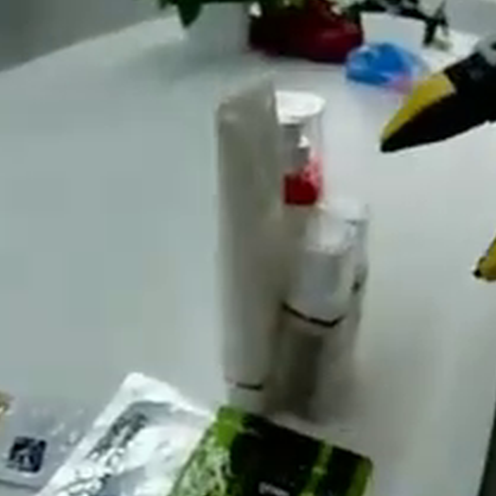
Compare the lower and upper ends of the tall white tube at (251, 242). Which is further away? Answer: The lower end.
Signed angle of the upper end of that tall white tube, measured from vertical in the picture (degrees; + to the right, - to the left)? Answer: 2
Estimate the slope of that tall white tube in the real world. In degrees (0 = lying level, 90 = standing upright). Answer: 87 degrees.
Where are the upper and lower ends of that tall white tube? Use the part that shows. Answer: (252, 79) and (243, 406)
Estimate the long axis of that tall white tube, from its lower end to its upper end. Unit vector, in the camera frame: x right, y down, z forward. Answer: x=0.03, y=-0.85, z=-0.53
